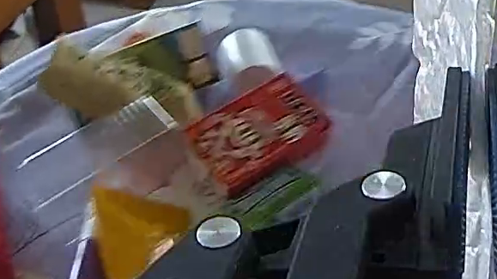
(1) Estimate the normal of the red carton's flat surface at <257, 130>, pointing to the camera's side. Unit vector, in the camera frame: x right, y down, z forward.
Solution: x=0.06, y=-0.49, z=-0.87
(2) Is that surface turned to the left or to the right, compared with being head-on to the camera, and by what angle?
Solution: 5° right.
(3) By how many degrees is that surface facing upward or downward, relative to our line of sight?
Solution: 31° up.
